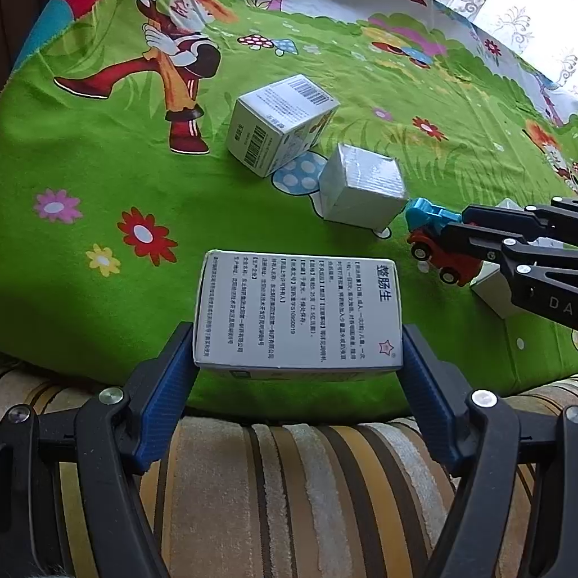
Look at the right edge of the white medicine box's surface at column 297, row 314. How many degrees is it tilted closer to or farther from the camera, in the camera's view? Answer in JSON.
{"direction": "farther", "degrees": 6}
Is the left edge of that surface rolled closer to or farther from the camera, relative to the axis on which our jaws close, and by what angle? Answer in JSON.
{"direction": "closer", "degrees": 5}
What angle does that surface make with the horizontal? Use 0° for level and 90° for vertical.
12 degrees
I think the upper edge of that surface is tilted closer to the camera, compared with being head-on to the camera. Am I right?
nope
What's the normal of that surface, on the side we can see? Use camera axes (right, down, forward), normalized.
[0.08, -0.35, -0.93]
